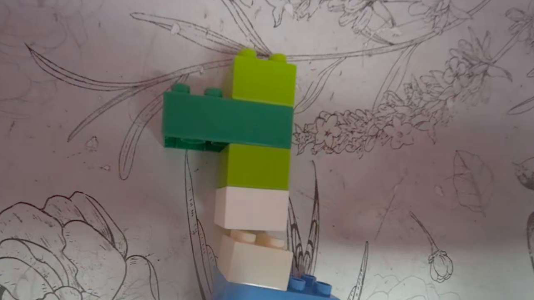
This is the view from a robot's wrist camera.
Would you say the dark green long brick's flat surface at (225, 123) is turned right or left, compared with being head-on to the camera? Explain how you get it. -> Normal (right, down, forward): [0.34, -0.13, -0.93]
Result: Right
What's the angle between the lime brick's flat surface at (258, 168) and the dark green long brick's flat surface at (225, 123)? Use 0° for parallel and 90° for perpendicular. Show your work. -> Normal (right, down, forward): [0.33, -0.16, -0.93]
Other normal: [0.34, -0.13, -0.93]
Result: 2°
